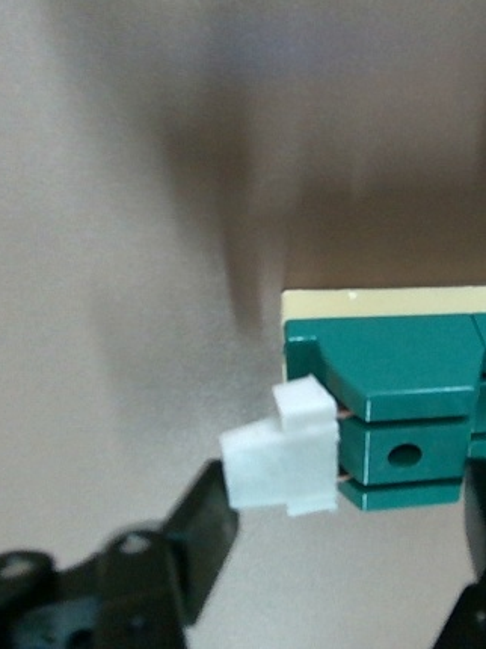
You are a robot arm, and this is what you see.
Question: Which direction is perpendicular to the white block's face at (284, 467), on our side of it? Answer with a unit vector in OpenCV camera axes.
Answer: x=-0.09, y=0.50, z=-0.86

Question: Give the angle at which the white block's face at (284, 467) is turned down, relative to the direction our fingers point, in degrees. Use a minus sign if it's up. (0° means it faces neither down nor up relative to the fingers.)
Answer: 20

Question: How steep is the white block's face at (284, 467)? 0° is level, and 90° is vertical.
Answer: 3 deg

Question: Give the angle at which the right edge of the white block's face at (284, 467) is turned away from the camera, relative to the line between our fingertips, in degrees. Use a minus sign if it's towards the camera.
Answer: 7

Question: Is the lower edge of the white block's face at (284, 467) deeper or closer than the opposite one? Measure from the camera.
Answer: deeper

